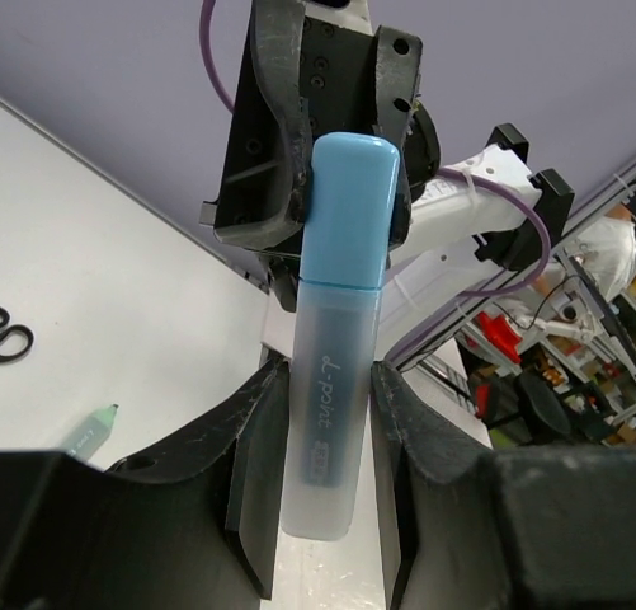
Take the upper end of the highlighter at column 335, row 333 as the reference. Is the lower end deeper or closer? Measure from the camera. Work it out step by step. Ends: lower column 305, row 538; upper column 363, row 135
Axis, upper to lower (right, down, forward): x=-0.13, y=0.96, z=0.23
Result: Deeper
